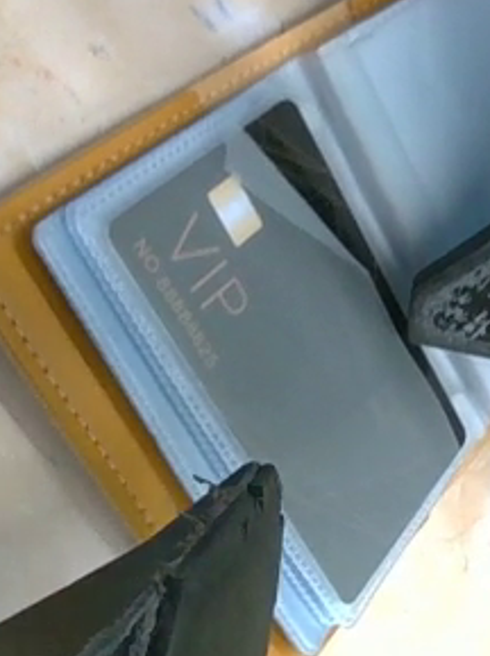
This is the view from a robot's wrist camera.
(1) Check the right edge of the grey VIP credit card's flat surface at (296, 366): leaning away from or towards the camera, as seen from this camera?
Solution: away from the camera
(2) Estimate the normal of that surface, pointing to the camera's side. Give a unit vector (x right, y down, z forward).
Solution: [0.62, -0.10, -0.78]
